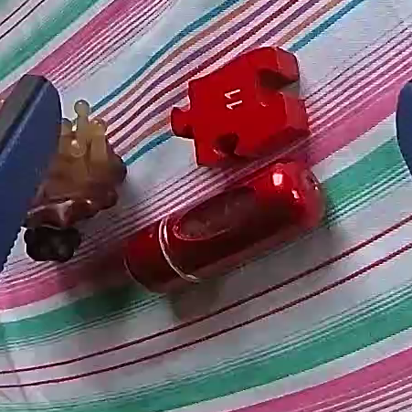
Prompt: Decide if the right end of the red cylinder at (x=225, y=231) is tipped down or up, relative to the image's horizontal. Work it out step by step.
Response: Ends: right (x=318, y=183); left (x=129, y=273)
Result: Up

